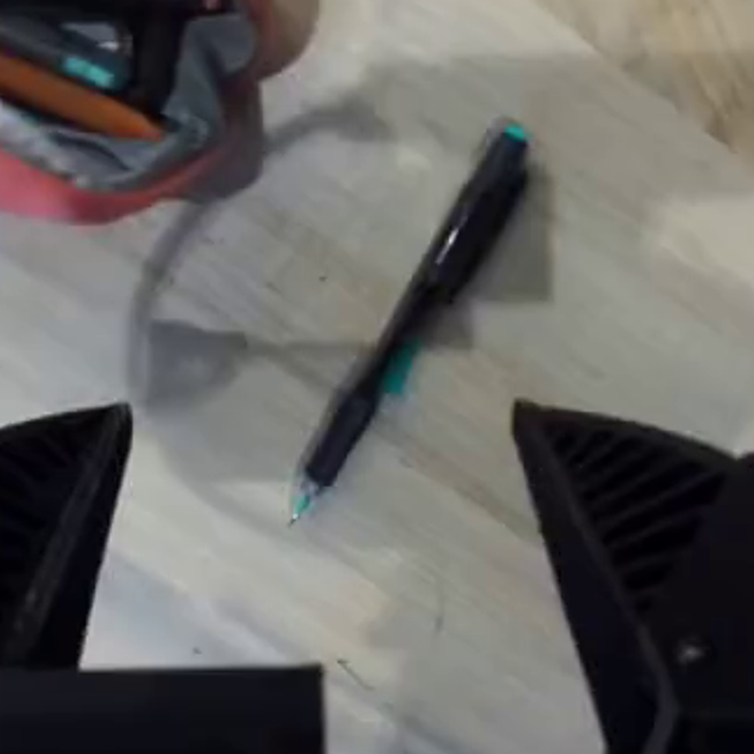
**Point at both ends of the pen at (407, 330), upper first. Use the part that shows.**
(534, 133) and (285, 518)

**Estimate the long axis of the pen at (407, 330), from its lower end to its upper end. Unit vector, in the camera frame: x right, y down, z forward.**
x=0.53, y=-0.82, z=-0.24

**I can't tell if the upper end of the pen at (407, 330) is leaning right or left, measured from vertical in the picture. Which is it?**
right

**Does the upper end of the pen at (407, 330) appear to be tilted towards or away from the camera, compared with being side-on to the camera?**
towards

